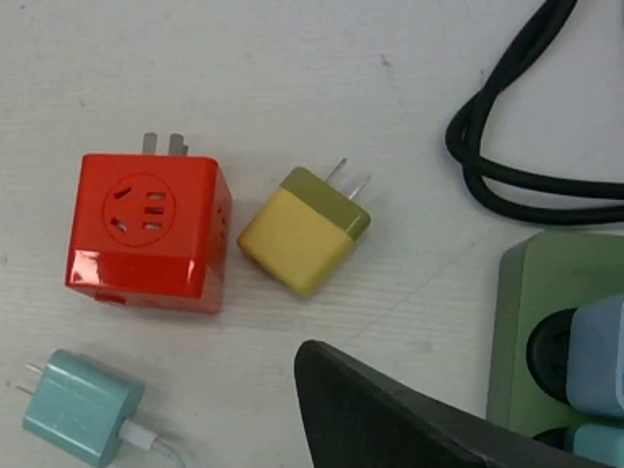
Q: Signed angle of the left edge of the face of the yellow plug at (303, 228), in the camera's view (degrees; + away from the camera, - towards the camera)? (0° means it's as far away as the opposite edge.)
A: 0
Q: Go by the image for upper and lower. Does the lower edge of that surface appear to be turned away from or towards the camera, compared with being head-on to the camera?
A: Towards.
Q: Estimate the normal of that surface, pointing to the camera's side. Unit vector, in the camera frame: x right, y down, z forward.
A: x=0.01, y=-0.23, z=-0.97
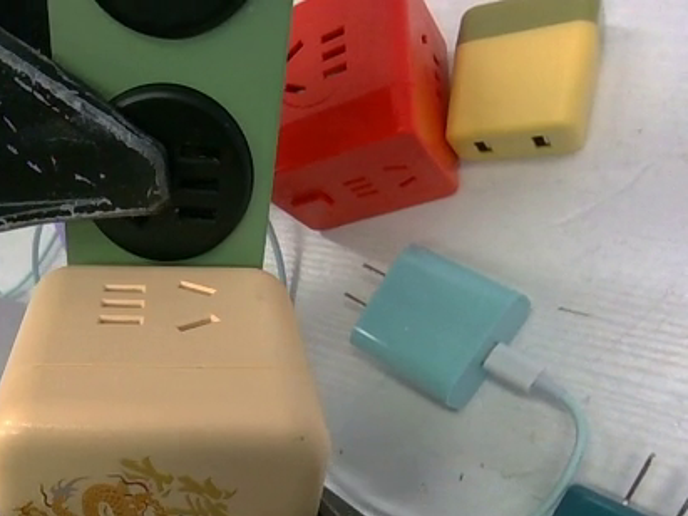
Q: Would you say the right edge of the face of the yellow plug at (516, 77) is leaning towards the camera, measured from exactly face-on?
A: Yep.
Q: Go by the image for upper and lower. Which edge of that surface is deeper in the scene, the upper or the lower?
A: Upper.
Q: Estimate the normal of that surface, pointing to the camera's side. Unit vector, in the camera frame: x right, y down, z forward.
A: x=-0.36, y=-0.21, z=-0.91
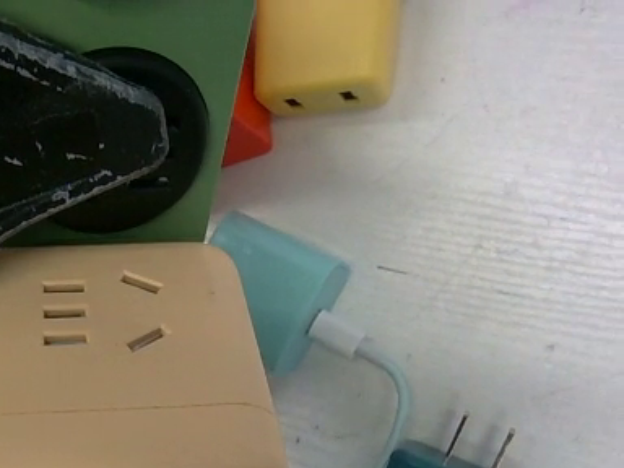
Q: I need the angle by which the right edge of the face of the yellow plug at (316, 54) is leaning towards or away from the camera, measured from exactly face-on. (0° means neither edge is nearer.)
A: 14° towards.
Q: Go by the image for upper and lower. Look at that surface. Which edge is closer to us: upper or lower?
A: Lower.
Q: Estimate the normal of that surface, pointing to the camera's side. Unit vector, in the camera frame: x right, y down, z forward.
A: x=-0.22, y=-0.08, z=-0.97
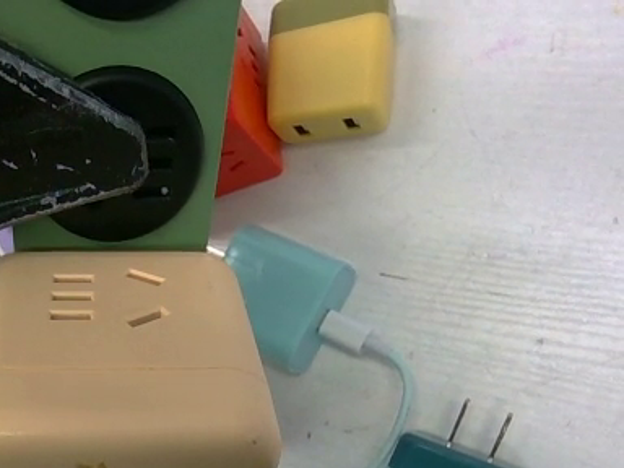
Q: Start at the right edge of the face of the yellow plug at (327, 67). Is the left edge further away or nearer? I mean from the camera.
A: Further away.
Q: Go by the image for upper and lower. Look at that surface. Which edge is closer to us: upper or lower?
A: Lower.
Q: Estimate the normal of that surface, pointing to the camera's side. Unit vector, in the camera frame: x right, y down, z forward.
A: x=-0.22, y=-0.19, z=-0.96
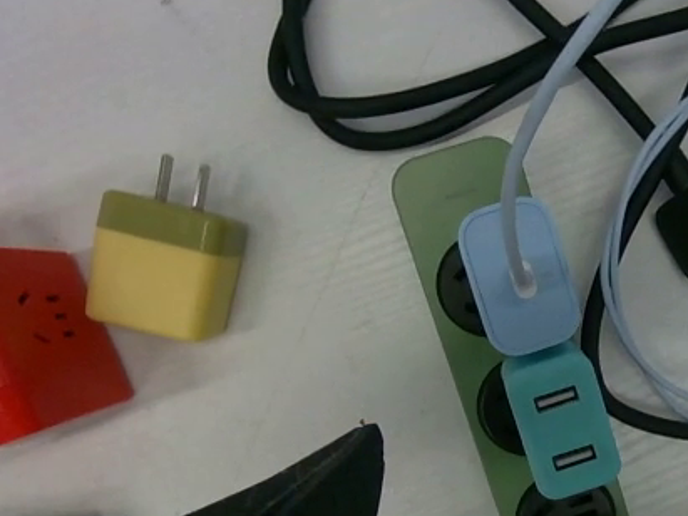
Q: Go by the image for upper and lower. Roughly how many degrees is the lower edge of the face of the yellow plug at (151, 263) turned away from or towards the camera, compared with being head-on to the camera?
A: 1° towards.
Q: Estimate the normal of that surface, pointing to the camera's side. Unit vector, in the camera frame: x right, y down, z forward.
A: x=-0.18, y=-0.03, z=-0.98
